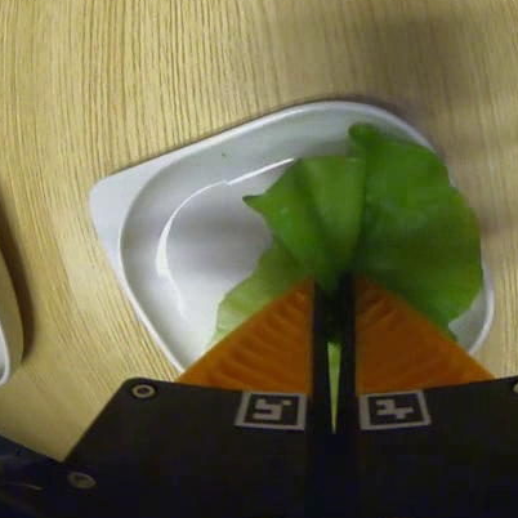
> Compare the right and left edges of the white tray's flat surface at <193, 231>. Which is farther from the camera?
The left edge.
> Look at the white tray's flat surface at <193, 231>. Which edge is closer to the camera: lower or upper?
The upper edge.
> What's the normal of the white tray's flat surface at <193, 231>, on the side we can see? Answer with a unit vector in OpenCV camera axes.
[-0.18, 0.33, -0.93]
